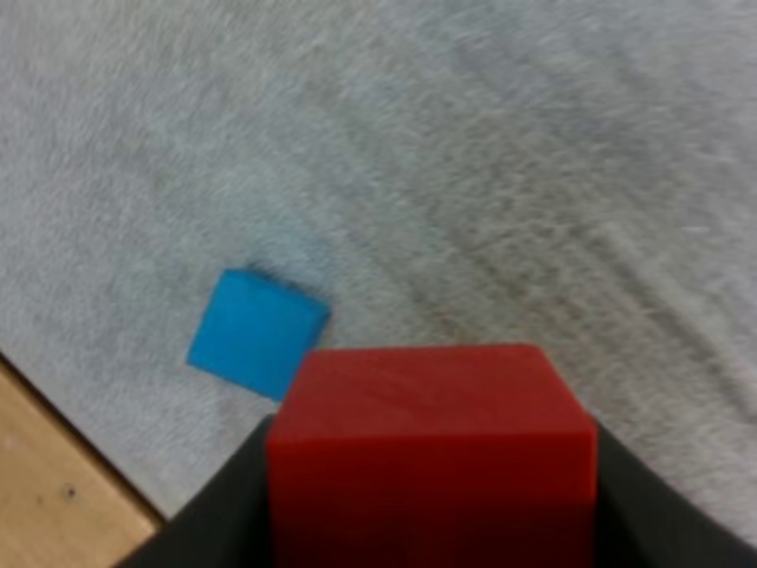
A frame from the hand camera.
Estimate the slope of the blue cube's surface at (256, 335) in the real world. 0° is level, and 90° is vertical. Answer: 3 degrees
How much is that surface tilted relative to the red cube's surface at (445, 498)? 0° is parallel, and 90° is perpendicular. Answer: 8 degrees
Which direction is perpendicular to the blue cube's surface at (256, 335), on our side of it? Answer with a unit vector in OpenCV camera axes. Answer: (0.01, -0.01, -1.00)
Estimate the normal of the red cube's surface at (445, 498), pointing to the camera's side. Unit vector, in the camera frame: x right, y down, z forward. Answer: (0.01, 0.13, -0.99)
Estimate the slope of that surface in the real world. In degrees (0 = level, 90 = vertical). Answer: 7 degrees
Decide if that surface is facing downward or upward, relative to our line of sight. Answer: Down
